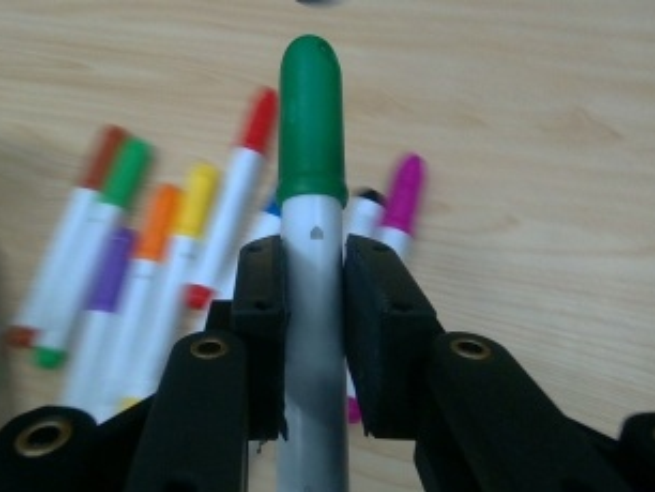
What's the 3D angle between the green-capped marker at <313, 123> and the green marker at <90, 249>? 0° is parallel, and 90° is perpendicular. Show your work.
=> Ends: upper <313, 35>; lower <312, 204>
Axis, lower to upper (right, down, forward): (0.00, -0.96, 0.27)
Other ends: upper <139, 139>; lower <39, 365>
Other axis, lower to upper: (0.20, -0.88, 0.42)
Result: 15 degrees.
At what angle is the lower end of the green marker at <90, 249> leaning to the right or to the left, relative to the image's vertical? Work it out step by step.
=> Ends: lower <39, 365>; upper <139, 139>
Result: Left by 24 degrees.
